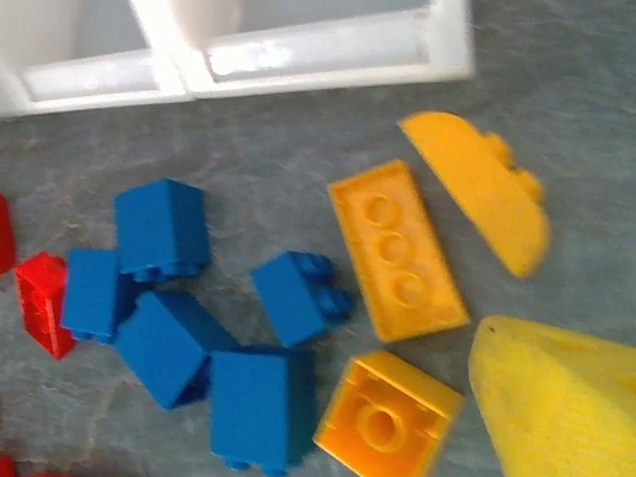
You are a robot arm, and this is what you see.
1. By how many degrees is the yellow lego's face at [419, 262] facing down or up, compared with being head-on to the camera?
Up by 2°
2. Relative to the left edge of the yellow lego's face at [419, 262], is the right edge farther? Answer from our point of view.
No
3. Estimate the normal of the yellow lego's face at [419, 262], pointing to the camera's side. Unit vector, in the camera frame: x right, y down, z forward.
[-0.35, -0.08, -0.93]
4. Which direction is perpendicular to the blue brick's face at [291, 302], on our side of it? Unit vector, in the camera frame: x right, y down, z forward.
[-0.34, -0.07, -0.94]
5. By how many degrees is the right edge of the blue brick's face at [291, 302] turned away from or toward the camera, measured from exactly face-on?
Toward the camera by 23°
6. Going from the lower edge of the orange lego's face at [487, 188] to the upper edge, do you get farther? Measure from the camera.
Yes
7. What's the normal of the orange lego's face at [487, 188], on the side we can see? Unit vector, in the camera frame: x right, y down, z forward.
[-0.33, -0.08, -0.94]
